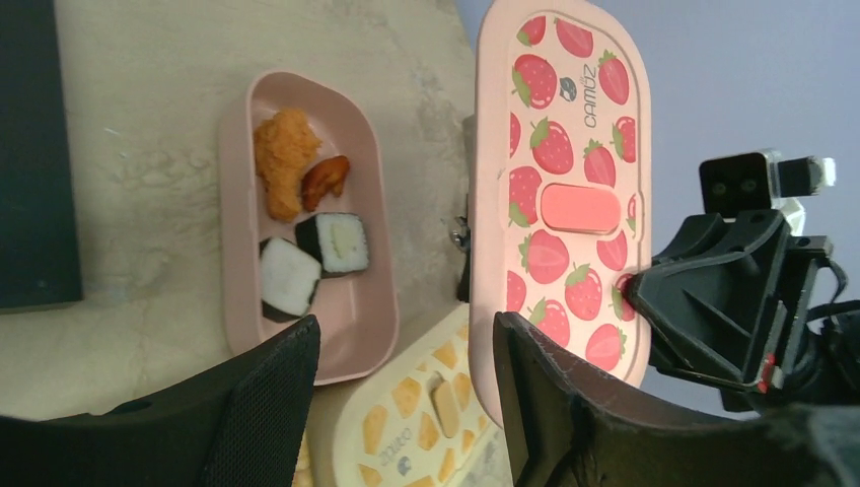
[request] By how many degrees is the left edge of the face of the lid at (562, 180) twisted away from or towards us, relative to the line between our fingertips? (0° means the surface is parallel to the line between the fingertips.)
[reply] Towards us by 28°.
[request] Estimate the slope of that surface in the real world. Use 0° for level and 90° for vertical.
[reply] 25°.
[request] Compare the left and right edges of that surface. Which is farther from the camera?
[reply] The right edge.
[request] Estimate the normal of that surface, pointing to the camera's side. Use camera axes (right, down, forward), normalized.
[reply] x=0.47, y=-0.05, z=-0.88
